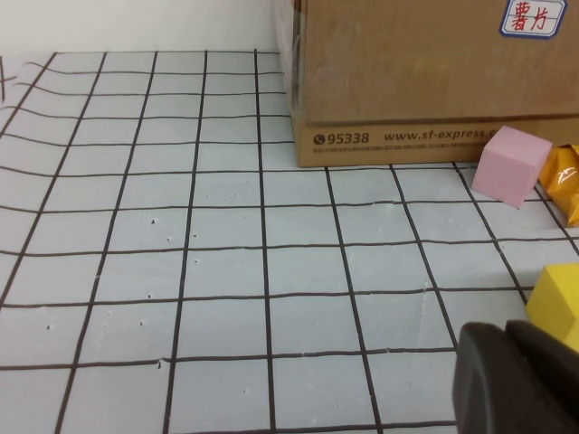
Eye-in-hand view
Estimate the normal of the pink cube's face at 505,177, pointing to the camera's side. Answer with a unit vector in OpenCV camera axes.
x=-0.61, y=0.48, z=-0.63
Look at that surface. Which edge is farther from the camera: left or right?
Left
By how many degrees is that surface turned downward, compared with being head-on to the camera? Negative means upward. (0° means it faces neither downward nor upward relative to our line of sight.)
27
